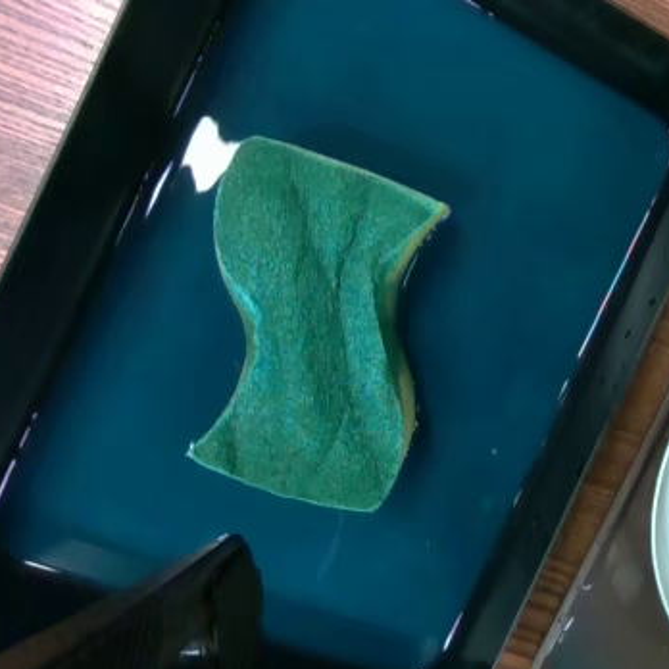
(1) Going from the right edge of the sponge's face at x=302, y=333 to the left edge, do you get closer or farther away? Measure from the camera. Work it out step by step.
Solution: Normal (right, down, forward): [-0.13, 0.12, -0.98]
Result: Farther away.
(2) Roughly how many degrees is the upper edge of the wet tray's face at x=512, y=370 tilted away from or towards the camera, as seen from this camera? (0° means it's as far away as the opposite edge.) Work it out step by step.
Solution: Normal (right, down, forward): [-0.13, 0.08, -0.99]
Result: 8° towards.
